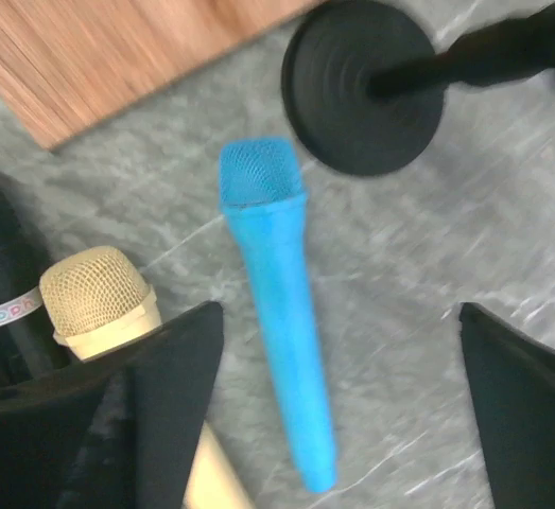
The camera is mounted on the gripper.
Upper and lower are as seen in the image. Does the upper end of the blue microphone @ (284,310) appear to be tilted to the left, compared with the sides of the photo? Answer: yes
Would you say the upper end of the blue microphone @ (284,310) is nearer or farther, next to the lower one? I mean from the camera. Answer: nearer
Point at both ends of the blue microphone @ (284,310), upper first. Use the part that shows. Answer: (252,139) and (319,492)
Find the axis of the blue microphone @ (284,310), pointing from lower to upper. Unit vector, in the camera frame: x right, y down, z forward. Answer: (-0.17, -0.92, -0.36)
